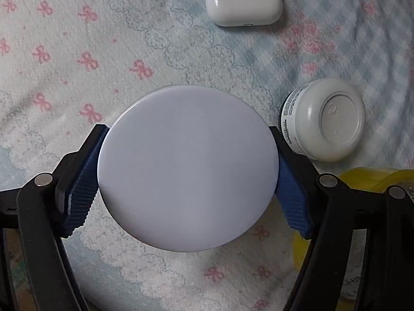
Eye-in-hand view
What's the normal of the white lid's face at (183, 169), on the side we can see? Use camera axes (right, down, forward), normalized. (0.13, 0.13, -0.98)
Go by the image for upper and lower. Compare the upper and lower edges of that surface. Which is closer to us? The upper edge
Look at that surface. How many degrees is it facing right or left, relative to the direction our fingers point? Right by 2 deg
